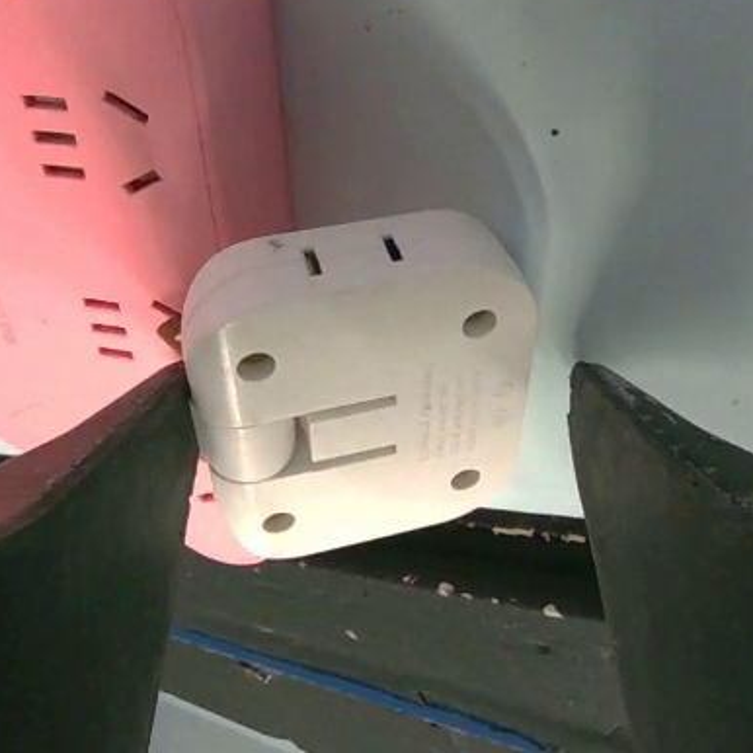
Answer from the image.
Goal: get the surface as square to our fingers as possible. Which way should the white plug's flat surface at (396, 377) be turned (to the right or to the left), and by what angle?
Turn it left by 15 deg
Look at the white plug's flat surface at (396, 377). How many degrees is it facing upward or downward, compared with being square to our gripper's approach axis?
Up by 16 deg
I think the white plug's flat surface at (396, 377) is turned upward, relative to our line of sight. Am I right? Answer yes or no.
No
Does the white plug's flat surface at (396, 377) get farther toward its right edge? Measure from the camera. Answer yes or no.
Yes
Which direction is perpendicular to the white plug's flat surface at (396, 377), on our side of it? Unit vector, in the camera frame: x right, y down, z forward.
x=0.24, y=0.63, z=-0.74
